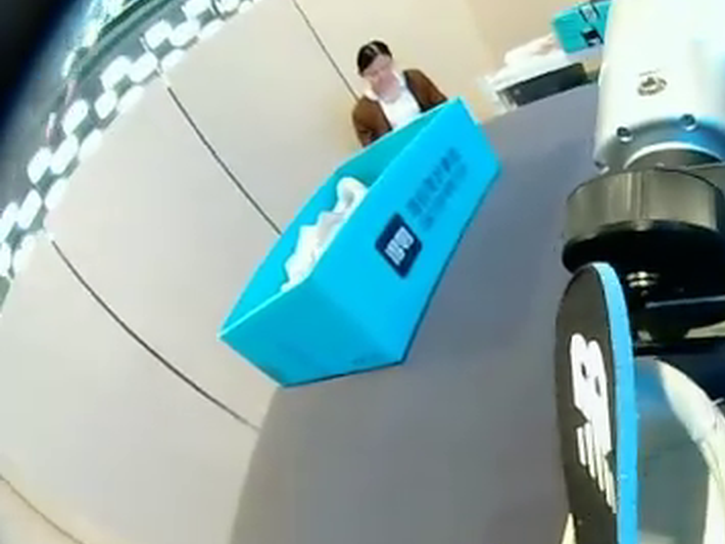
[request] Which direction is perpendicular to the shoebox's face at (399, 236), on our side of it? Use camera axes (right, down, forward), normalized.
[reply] x=0.60, y=-0.22, z=-0.77
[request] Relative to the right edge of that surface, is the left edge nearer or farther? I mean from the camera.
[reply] Nearer
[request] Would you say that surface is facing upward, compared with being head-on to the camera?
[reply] Yes
